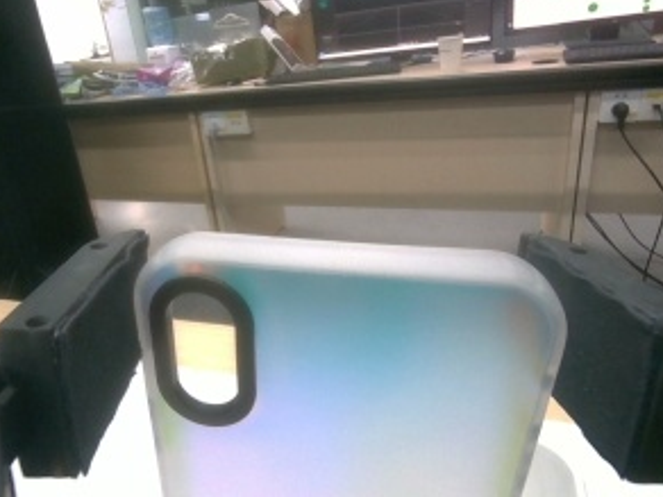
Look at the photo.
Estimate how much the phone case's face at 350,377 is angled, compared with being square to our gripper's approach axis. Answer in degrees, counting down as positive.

0

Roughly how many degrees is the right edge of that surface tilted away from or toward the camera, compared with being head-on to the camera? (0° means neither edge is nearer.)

1 degree toward the camera

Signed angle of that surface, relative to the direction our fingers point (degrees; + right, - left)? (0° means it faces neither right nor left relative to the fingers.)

-8

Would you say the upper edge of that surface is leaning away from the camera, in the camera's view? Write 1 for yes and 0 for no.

0

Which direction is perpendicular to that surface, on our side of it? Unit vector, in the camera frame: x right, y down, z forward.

(-0.04, 0.35, -0.94)

